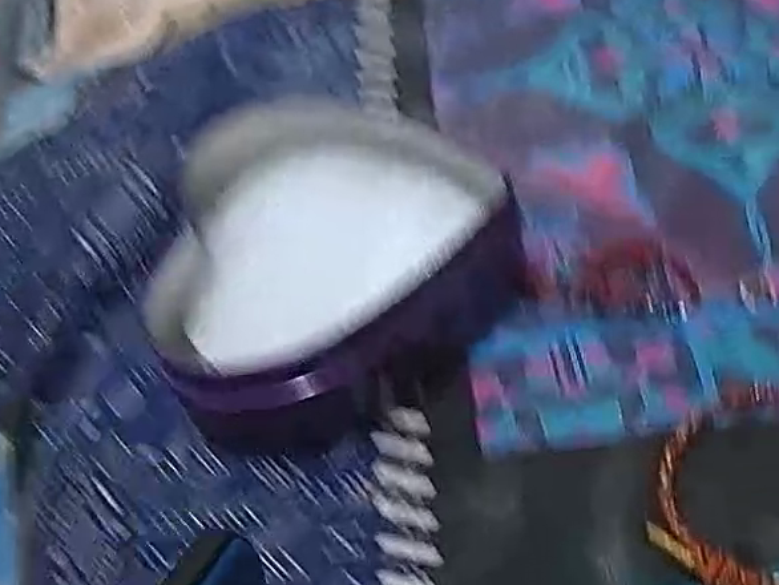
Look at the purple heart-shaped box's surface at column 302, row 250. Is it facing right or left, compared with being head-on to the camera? left
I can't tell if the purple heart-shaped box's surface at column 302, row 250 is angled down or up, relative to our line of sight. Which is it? up
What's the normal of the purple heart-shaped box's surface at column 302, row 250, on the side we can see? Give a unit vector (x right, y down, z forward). x=-0.18, y=-0.63, z=-0.75
